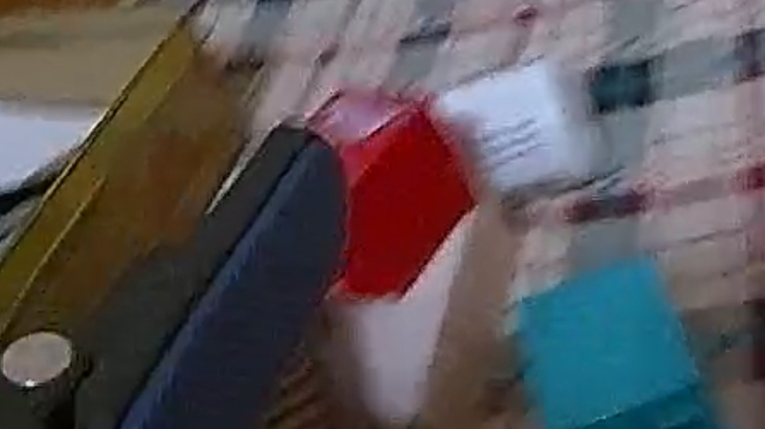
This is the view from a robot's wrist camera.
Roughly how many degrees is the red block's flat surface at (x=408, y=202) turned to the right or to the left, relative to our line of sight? to the right by 40°
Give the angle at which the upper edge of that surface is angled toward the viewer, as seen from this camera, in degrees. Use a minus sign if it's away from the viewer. 14
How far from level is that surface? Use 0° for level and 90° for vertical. 90°
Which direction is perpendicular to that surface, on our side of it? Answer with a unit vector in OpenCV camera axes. x=0.62, y=0.20, z=-0.76
